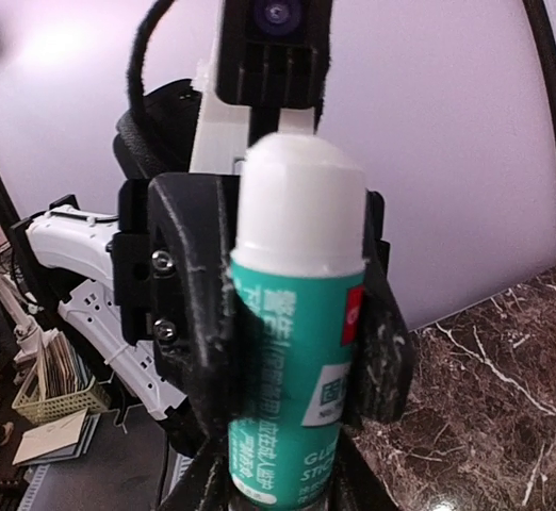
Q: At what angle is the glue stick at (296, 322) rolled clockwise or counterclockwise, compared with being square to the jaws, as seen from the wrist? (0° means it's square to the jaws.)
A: 3° CW
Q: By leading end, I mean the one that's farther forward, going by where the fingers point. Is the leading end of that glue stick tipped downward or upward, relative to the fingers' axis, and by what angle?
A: 75° up
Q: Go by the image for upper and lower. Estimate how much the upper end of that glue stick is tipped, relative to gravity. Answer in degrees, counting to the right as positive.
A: 25
